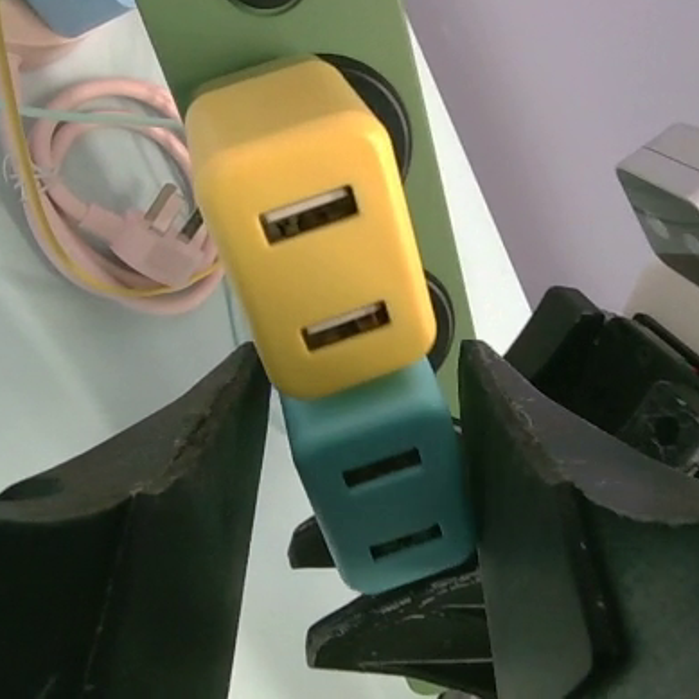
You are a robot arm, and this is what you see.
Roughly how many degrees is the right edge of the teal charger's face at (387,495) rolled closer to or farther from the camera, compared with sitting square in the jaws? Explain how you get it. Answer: Normal (right, down, forward): x=0.16, y=0.50, z=-0.85
Line between the fingertips: x=1.00, y=-0.01, z=-0.03
Result: 10 deg farther.
